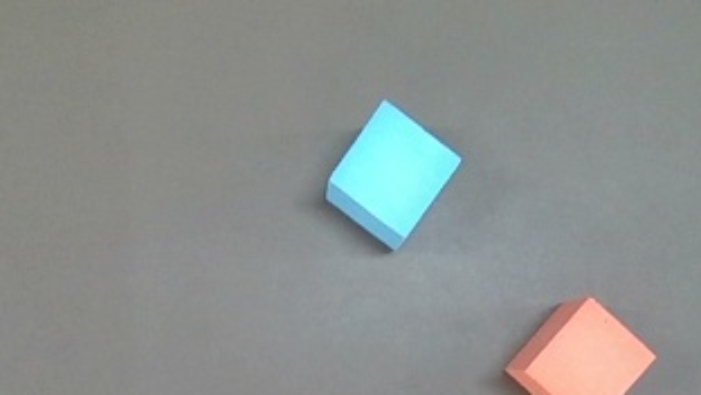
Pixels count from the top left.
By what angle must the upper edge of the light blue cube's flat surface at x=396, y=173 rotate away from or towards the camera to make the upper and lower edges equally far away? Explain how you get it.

Normal (right, down, forward): x=0.02, y=-0.18, z=-0.98
Result: turn it 11° towards the camera

